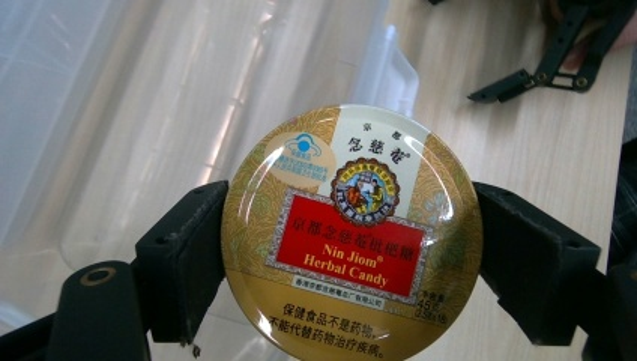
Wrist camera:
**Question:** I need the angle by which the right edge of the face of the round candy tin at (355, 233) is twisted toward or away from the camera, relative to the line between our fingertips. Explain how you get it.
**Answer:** Normal (right, down, forward): [0.02, -0.03, -1.00]
Line between the fingertips: [1.00, 0.00, 0.00]
Result: 1° away

